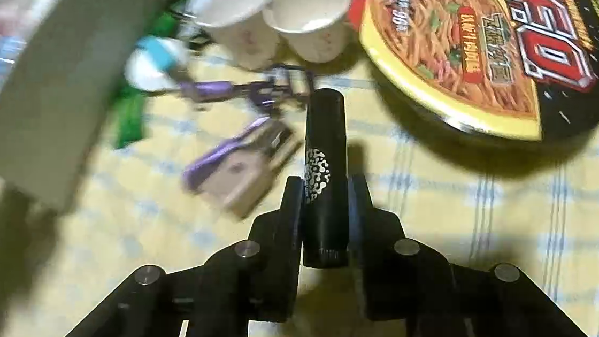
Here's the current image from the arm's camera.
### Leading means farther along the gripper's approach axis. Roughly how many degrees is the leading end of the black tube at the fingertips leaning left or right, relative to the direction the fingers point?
0 degrees

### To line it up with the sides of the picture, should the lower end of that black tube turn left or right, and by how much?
0 degrees

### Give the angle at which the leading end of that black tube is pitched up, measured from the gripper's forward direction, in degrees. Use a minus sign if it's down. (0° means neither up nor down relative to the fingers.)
33

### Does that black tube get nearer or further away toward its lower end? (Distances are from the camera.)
nearer

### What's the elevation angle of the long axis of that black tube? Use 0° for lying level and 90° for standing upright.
8 degrees

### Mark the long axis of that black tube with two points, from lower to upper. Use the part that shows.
(325, 268) and (325, 88)

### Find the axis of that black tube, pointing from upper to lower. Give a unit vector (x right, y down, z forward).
(-0.05, 0.87, -0.50)

